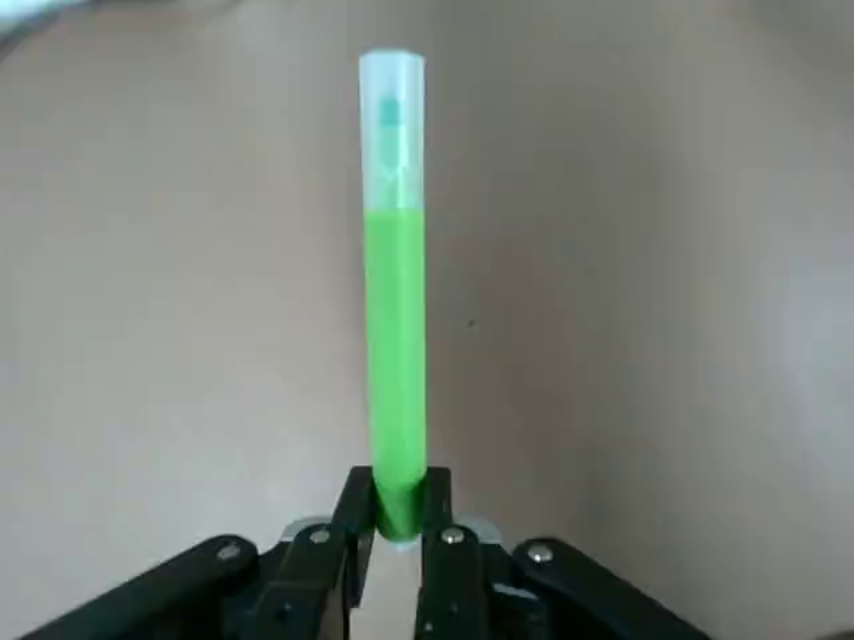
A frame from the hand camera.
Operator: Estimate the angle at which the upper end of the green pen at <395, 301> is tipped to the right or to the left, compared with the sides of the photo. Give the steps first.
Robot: Ends: upper <387, 51>; lower <404, 540>
Result: left by 2°
